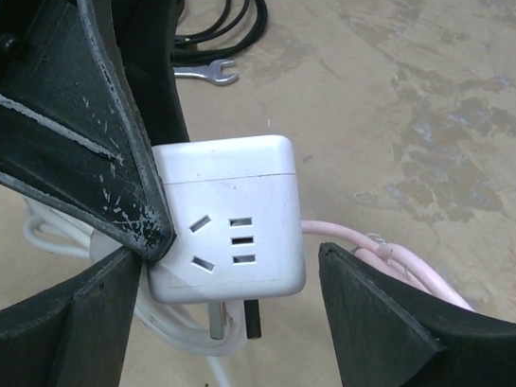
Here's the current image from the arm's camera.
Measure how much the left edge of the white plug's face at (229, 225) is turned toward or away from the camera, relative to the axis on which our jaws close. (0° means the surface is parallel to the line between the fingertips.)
Toward the camera by 1 degree.
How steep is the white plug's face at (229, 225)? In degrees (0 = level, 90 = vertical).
29 degrees.
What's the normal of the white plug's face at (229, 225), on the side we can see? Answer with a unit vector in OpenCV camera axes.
[0.08, -0.01, -1.00]
